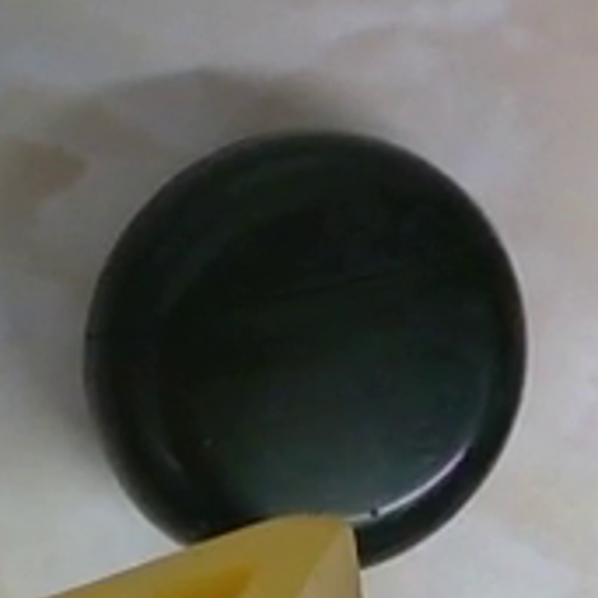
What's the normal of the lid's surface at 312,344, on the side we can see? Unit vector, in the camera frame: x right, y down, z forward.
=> x=0.25, y=0.00, z=-0.97
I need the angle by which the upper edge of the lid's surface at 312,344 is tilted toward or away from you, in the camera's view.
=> toward by 2 degrees
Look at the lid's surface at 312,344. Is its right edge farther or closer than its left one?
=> farther
